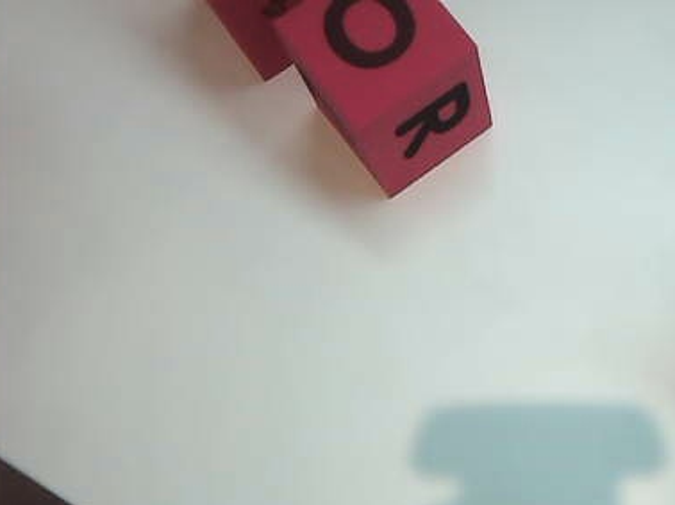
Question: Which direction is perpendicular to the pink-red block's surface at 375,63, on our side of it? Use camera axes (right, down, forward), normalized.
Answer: x=-0.26, y=-0.35, z=-0.90

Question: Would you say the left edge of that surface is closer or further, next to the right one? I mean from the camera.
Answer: further

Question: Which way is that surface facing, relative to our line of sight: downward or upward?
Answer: up

